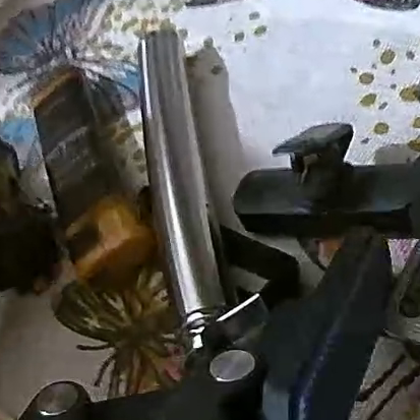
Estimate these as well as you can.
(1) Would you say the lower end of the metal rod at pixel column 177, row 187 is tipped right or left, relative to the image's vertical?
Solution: right
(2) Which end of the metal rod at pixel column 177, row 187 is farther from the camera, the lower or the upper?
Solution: the upper end
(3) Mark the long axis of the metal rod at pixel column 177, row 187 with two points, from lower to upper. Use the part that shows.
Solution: column 213, row 344 and column 156, row 27
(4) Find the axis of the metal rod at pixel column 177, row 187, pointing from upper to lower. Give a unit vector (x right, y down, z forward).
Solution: [0.17, 0.77, -0.62]
